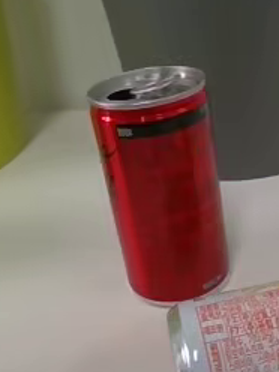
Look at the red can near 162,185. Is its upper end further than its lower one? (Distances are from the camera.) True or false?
false
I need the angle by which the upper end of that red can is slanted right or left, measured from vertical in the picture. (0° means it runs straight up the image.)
10° left
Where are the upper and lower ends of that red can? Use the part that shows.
142,68 and 183,300
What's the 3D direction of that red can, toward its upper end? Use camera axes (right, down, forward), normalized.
x=-0.17, y=-0.89, z=-0.41
